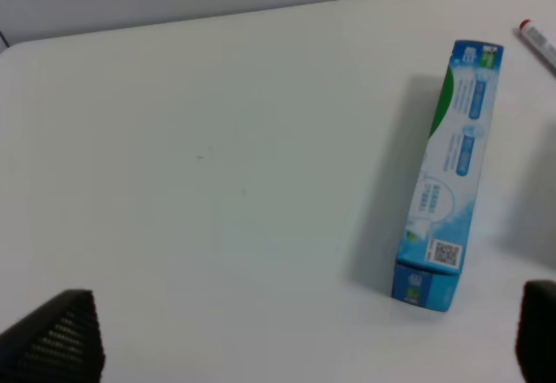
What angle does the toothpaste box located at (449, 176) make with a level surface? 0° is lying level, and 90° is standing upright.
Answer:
1°.
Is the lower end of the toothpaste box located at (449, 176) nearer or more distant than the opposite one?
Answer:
Nearer.
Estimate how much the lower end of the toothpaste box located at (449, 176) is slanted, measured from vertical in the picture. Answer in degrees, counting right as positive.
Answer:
-12
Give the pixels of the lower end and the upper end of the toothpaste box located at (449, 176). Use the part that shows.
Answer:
(420, 307) and (479, 41)
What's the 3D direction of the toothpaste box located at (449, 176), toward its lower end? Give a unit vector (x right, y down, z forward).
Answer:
(-0.35, 0.75, -0.56)
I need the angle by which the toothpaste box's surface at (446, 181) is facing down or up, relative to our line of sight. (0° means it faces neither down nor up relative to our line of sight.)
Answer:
40° up.
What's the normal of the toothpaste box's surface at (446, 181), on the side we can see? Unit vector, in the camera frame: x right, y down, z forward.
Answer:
(-0.08, -0.62, -0.78)
